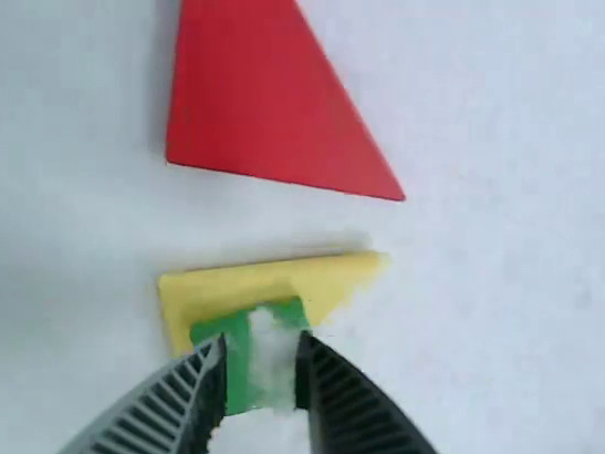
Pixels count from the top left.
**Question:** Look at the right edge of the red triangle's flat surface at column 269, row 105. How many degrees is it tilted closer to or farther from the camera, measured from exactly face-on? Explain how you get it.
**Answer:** Normal (right, down, forward): x=0.09, y=0.41, z=-0.91
Result: farther by 2°

